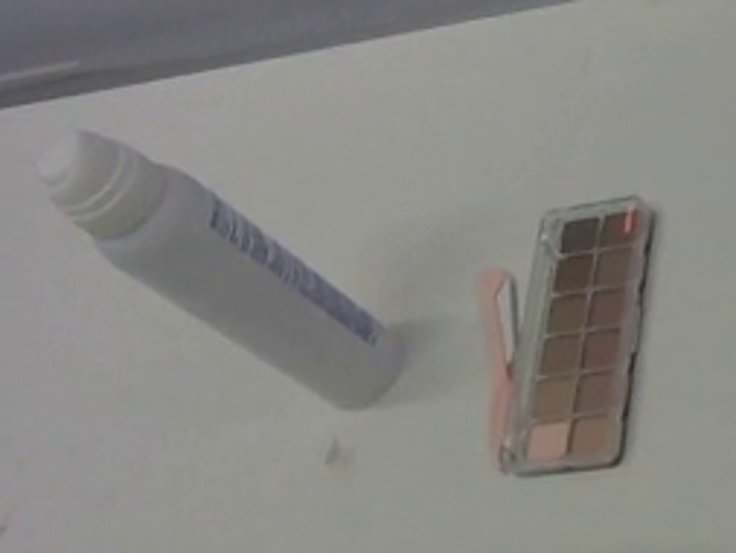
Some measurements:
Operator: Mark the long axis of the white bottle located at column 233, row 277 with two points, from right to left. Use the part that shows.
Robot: column 388, row 387 and column 50, row 149
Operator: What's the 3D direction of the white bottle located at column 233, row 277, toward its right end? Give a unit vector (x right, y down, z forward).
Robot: (0.61, 0.53, 0.59)
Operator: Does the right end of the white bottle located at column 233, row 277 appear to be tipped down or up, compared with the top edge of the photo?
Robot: Down.
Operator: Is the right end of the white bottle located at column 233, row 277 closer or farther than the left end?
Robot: Farther.
